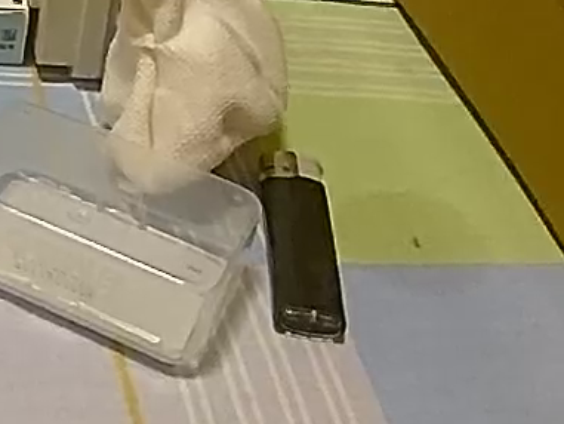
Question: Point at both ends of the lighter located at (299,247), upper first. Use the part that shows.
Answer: (285,151) and (312,343)

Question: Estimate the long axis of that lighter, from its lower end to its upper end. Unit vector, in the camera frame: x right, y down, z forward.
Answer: x=-0.09, y=-0.65, z=0.76

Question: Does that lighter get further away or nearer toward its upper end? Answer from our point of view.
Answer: Further away.

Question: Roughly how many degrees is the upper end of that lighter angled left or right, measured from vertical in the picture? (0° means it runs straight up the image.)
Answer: 8 deg left.

